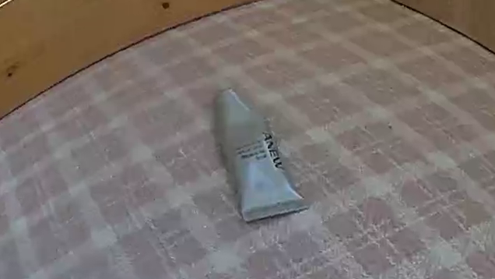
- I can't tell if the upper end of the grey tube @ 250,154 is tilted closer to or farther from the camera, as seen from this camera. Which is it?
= Farther from the camera
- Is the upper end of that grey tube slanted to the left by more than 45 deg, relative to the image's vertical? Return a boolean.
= False
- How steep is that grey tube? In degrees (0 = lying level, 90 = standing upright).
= 0 deg
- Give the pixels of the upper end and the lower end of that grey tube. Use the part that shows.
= 225,90 and 275,219
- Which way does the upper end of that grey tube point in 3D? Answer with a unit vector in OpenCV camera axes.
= [-0.21, -0.57, 0.79]
